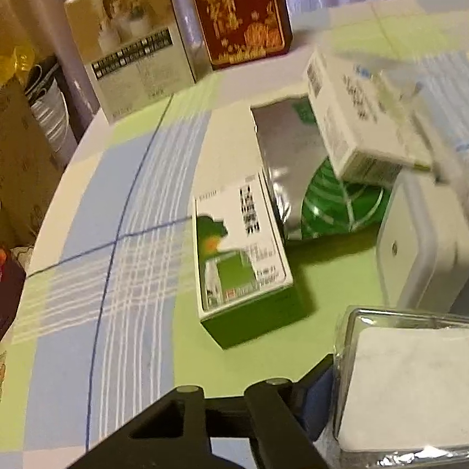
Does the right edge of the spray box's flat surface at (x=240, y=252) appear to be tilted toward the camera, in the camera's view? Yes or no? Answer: Yes.
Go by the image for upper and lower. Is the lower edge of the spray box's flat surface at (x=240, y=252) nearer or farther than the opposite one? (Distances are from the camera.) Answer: Nearer.
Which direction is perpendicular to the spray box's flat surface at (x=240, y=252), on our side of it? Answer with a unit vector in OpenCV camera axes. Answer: [-0.36, -0.70, -0.62]
